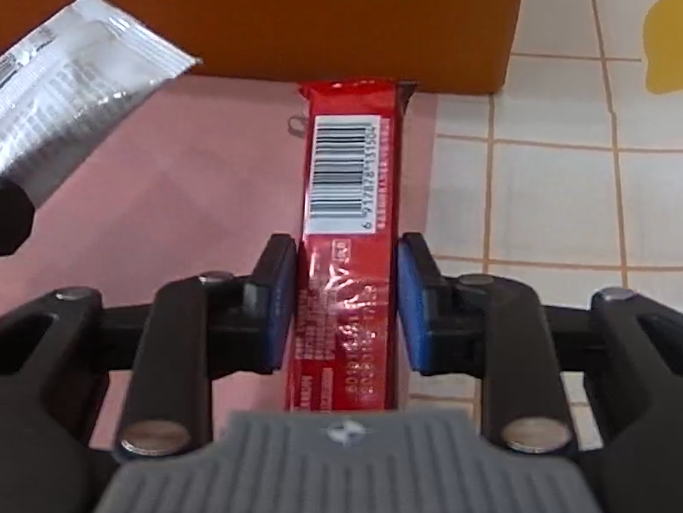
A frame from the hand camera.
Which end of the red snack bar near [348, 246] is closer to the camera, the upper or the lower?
Lower
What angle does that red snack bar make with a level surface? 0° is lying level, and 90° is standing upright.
5 degrees
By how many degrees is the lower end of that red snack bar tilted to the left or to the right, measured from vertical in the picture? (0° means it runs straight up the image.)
Left by 3 degrees
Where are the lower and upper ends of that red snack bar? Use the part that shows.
[338, 412] and [357, 79]
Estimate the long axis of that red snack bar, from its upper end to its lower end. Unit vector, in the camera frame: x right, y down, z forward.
(-0.06, 0.93, -0.35)
